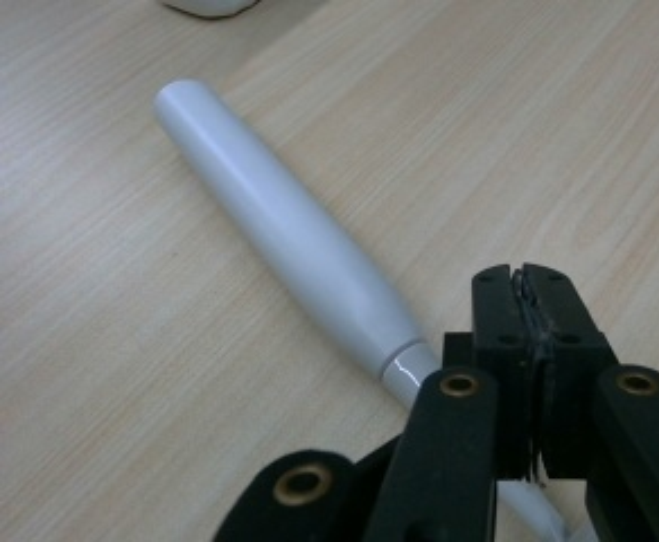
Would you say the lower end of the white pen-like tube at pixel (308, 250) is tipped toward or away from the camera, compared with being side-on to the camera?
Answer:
Toward.
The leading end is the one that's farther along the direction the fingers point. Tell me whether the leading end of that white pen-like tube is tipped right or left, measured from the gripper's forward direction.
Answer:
Left.
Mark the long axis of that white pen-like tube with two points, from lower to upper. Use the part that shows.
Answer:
(429, 387) and (164, 87)
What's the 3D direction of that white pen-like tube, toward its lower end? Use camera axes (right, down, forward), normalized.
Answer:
[0.54, 0.63, -0.56]
